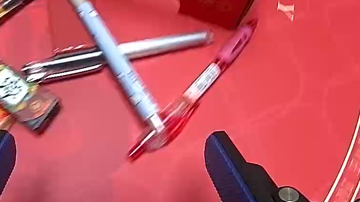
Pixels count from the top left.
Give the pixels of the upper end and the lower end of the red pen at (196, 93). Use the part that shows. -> (253, 19) and (133, 163)
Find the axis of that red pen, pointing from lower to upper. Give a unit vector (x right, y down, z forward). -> [0.61, -0.70, 0.38]
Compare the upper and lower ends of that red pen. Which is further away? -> the upper end
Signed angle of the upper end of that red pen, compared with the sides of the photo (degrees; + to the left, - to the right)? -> -40
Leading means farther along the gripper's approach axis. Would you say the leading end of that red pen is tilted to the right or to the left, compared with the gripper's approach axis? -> to the right
